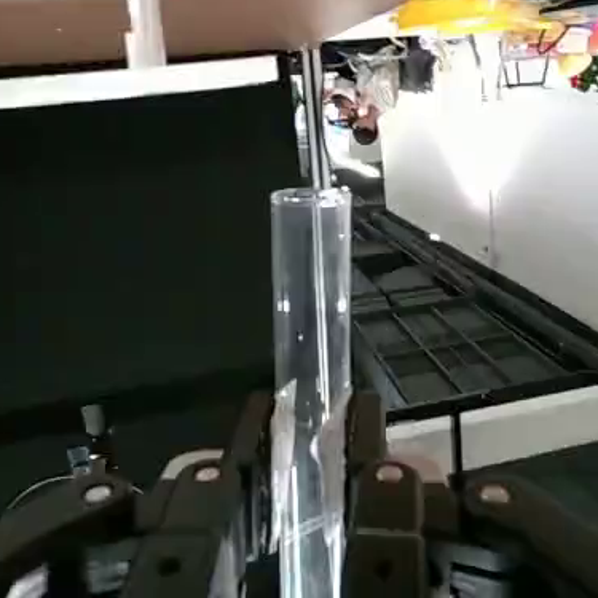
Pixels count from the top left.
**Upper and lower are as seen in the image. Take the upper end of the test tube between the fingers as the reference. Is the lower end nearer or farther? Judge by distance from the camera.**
farther

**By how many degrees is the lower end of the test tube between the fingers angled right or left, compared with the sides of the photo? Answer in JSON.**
{"direction": "left", "degrees": 1}

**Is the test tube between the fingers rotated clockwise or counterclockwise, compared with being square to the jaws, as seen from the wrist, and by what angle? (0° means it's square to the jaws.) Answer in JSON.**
{"direction": "clockwise", "degrees": 2}

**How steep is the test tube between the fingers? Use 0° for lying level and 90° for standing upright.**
80°

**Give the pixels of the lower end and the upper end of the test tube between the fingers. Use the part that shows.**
(x=308, y=597) and (x=315, y=190)

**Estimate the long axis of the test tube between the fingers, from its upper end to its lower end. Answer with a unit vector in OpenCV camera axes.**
x=-0.01, y=0.98, z=0.21

